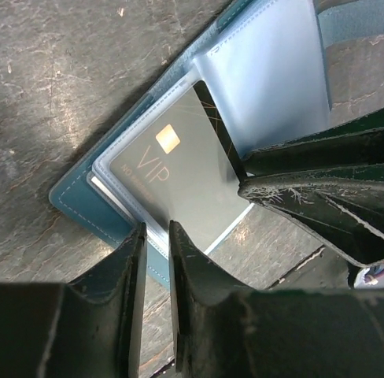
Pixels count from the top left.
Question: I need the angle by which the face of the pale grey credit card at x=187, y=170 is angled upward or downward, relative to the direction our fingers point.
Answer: 21° upward

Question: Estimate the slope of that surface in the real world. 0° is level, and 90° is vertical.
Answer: 4°

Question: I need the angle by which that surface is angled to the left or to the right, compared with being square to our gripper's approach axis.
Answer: 31° to the right

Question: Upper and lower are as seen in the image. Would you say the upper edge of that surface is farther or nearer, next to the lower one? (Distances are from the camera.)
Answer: nearer

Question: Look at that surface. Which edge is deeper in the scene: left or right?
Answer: the right edge

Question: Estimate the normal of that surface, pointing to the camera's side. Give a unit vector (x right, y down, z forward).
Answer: (0.57, 0.40, -0.71)

